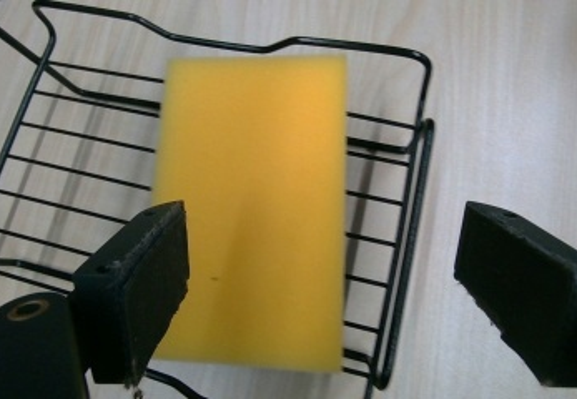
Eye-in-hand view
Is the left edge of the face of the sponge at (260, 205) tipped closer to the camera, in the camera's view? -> no
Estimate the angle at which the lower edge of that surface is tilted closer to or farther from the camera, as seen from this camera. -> 9° closer
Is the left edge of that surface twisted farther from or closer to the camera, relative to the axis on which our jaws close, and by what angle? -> 5° farther
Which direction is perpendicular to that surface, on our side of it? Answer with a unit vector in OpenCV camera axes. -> x=-0.09, y=-0.18, z=-0.98
